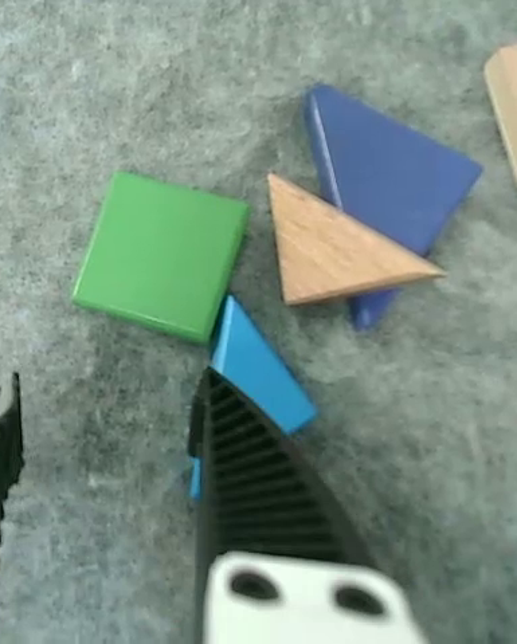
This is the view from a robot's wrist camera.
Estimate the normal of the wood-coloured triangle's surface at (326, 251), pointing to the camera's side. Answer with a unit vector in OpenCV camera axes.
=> [-0.48, -0.03, -0.88]
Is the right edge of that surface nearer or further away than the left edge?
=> nearer
